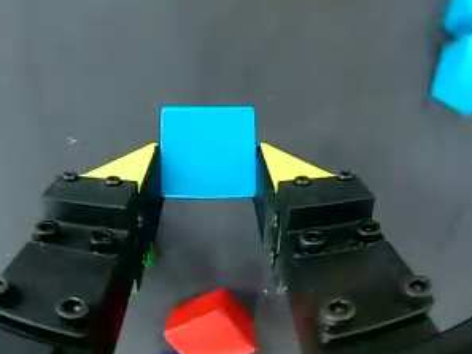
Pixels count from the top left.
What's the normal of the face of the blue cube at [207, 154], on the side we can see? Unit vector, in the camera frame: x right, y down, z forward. (0.09, 0.00, -1.00)
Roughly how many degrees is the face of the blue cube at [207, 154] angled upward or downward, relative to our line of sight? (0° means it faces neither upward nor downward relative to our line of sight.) Up by 4°
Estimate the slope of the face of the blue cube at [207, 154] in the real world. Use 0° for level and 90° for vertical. 7°
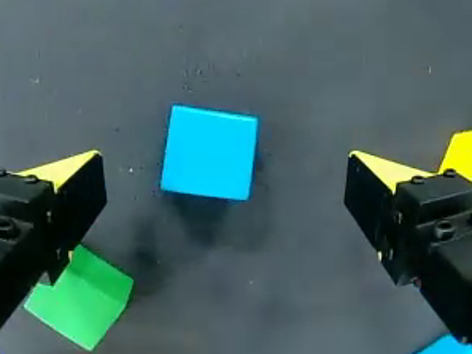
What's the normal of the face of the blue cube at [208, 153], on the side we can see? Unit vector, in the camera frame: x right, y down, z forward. (0.11, 0.07, -0.99)
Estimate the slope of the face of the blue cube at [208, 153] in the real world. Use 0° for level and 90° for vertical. 2°
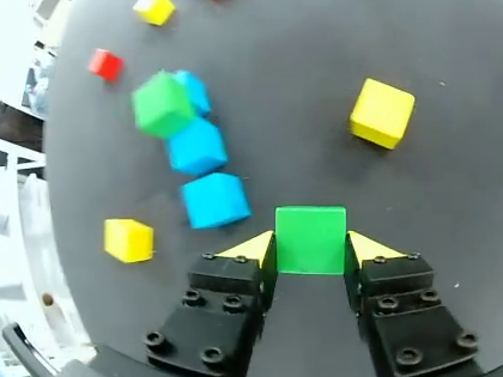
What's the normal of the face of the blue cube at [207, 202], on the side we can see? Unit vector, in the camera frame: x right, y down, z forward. (-0.37, -0.07, -0.93)
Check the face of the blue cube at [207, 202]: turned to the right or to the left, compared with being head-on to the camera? Left
